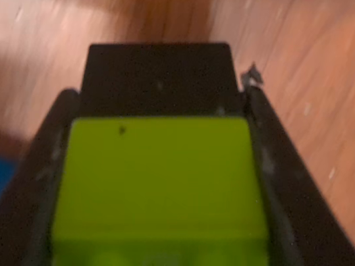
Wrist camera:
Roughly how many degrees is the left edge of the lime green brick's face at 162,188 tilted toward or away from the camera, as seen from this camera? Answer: 1° toward
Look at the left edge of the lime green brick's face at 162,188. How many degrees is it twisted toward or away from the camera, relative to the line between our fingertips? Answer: 1° toward
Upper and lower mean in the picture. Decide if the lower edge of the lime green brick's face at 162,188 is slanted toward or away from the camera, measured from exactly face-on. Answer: Toward
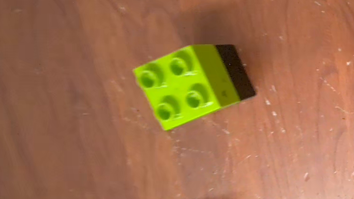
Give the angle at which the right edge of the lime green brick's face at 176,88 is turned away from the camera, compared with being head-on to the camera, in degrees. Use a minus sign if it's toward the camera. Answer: -32
